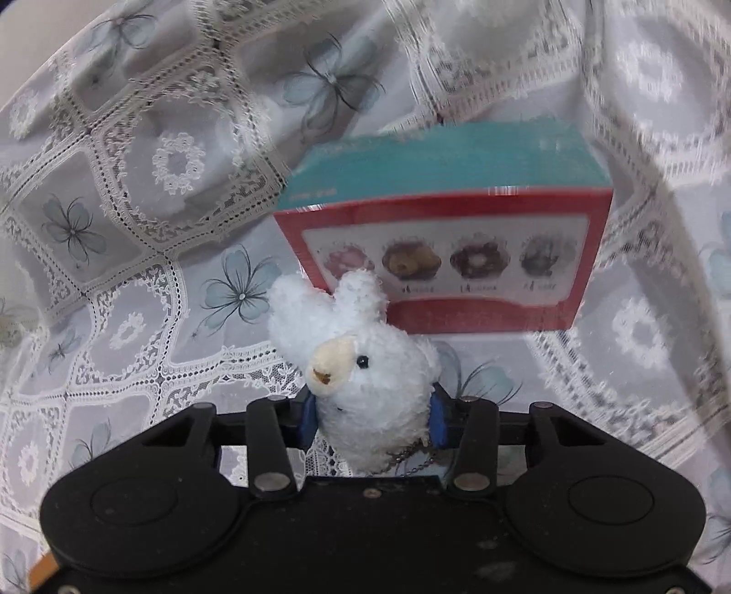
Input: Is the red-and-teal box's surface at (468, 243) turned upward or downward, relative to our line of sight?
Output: down
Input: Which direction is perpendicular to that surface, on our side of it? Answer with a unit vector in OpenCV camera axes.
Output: [-0.17, 0.77, -0.61]
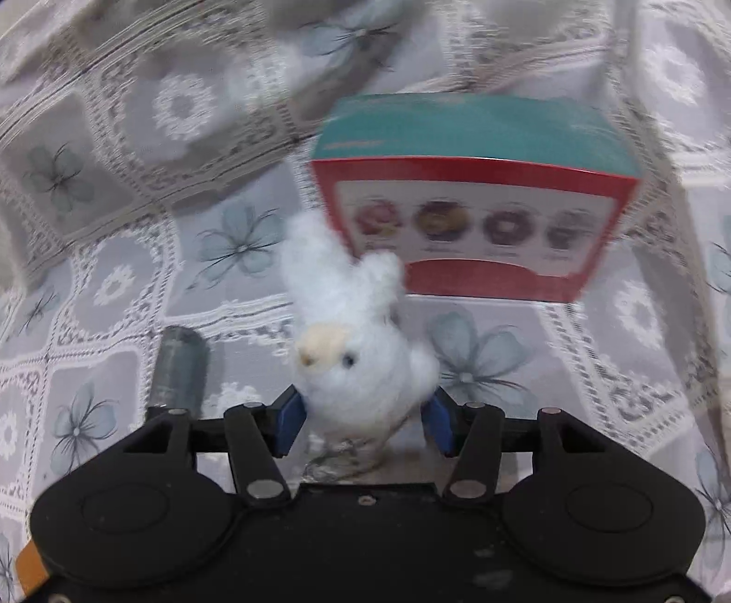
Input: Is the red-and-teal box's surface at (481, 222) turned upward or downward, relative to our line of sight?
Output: down
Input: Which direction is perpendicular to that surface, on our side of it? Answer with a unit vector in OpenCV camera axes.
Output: [-0.16, 0.84, -0.52]
